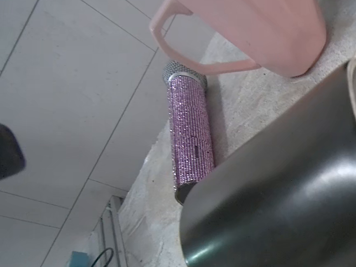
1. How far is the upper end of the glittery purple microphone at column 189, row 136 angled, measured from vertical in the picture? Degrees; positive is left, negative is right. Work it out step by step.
Ends: upper column 186, row 63; lower column 192, row 203
Result: 2
